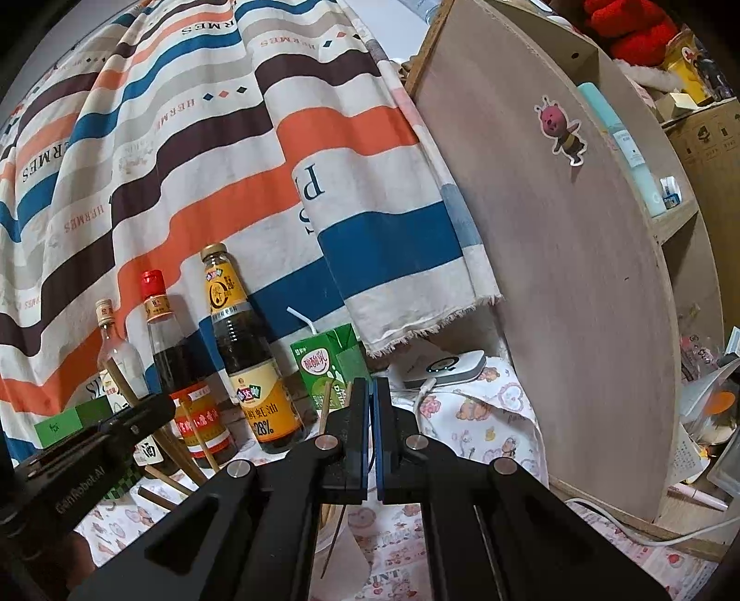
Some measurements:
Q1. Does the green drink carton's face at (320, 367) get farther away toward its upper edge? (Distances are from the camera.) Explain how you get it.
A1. Normal (right, down, forward): x=-0.55, y=0.18, z=-0.81
Result: no

